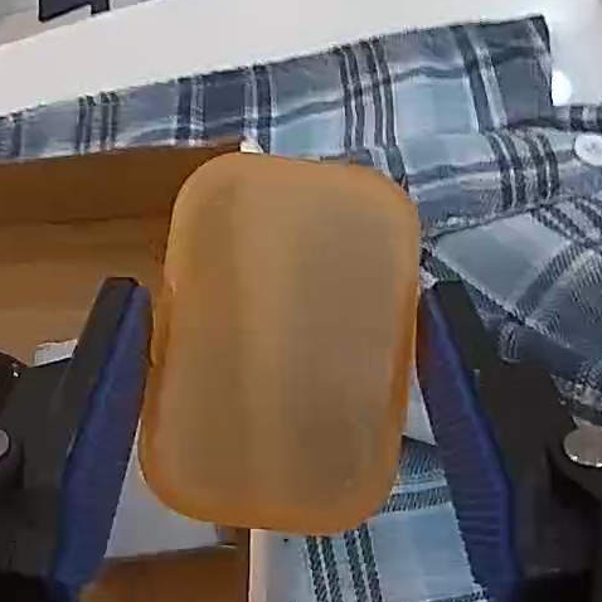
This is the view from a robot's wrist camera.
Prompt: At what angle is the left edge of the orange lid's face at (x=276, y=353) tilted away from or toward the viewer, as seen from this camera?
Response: 0 deg.

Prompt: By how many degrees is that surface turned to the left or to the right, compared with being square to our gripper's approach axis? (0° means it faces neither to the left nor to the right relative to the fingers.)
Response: 0 deg.

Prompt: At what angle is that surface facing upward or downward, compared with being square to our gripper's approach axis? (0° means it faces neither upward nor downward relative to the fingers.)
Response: 25 deg up.

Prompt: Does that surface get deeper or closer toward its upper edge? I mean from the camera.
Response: Closer.

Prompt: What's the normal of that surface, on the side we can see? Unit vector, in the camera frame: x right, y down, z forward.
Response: x=0.04, y=0.07, z=-1.00

